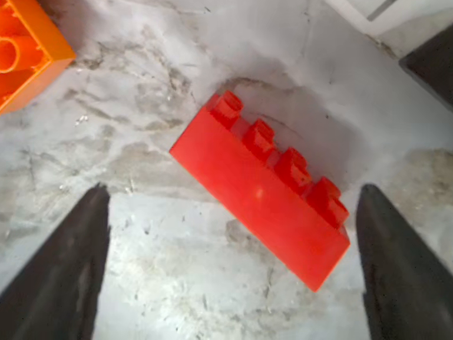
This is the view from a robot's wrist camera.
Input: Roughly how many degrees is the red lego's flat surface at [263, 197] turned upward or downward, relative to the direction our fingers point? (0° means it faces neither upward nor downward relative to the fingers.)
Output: Up by 31 degrees.
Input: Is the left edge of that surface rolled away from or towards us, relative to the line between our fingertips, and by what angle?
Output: Away by 7 degrees.
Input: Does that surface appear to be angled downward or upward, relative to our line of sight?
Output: Down.
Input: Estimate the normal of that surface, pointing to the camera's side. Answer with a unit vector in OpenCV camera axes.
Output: x=-0.13, y=0.33, z=-0.94
